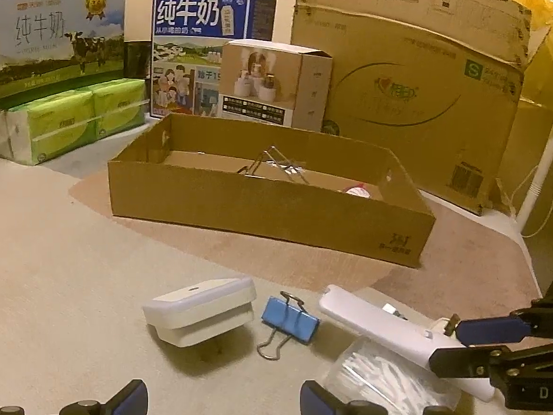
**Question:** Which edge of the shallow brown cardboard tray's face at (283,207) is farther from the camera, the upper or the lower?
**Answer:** lower

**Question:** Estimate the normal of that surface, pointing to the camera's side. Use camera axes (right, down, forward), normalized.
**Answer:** [-0.04, 0.48, -0.88]

